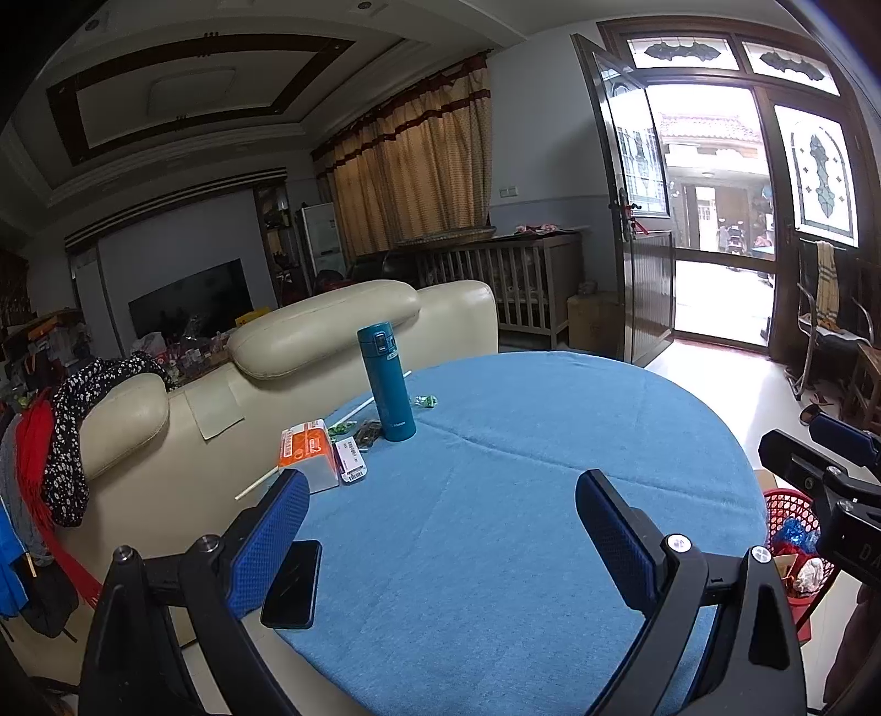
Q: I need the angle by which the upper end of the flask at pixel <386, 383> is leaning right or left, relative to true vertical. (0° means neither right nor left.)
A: 0 degrees.
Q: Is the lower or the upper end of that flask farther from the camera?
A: The lower end.
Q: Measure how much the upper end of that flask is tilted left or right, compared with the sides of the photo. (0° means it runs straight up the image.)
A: Left by 13 degrees.
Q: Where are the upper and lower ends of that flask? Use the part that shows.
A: <373, 324> and <401, 441>
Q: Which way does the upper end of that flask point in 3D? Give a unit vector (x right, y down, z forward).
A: [-0.15, -0.92, -0.37]
